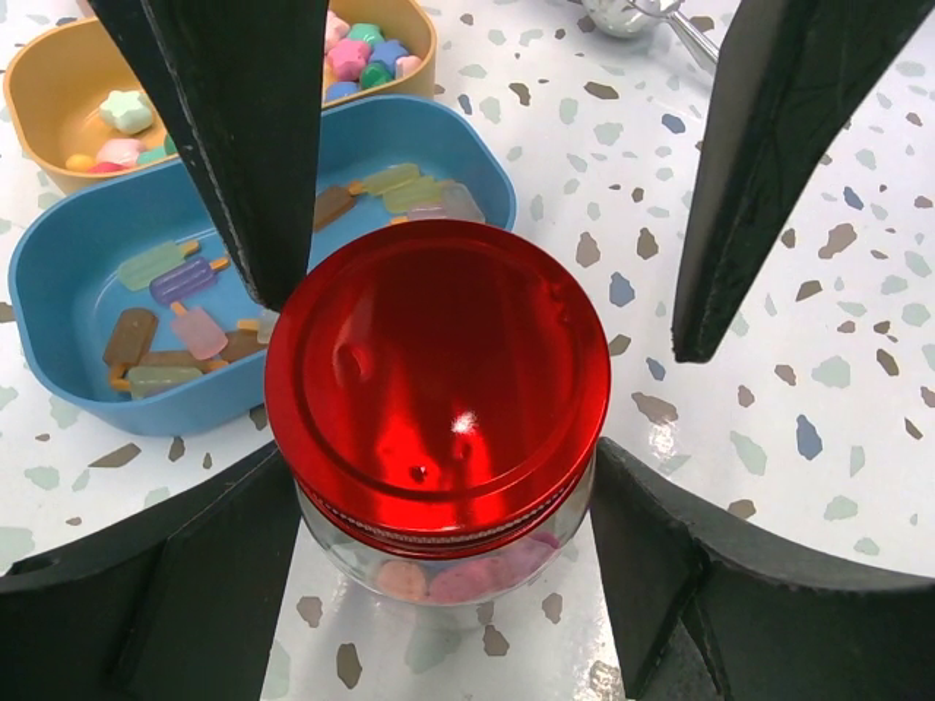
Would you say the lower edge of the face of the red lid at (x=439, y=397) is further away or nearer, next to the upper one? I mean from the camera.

nearer

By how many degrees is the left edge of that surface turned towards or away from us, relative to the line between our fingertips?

0 degrees

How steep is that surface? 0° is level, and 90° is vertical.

3 degrees

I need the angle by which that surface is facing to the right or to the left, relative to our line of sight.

to the left by 2 degrees

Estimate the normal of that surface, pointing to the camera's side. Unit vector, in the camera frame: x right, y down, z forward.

[0.01, -0.45, -0.90]

